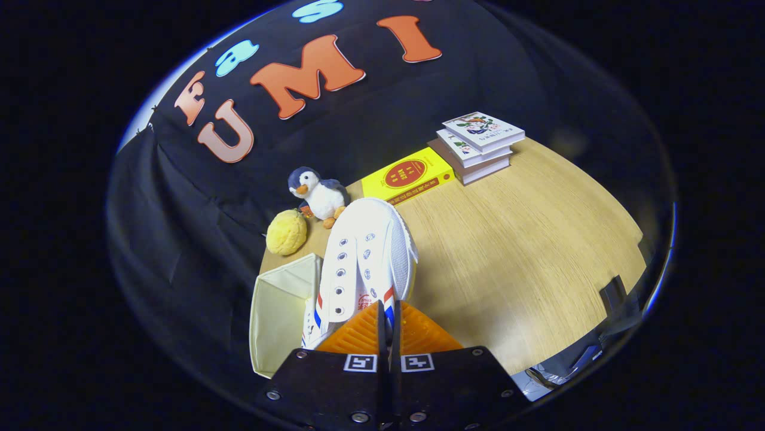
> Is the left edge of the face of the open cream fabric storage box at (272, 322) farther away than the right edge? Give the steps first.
Normal (right, down, forward): [0.89, -0.38, -0.24]
Result: no
